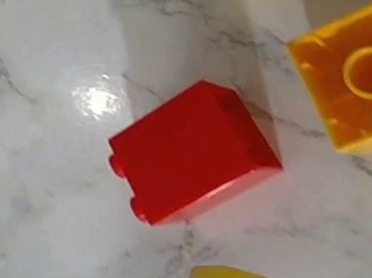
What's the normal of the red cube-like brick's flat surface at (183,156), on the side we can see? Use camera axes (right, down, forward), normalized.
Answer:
(-0.36, -0.05, -0.93)
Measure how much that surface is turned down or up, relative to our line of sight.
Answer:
1° up.
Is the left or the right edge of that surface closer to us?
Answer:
Right.
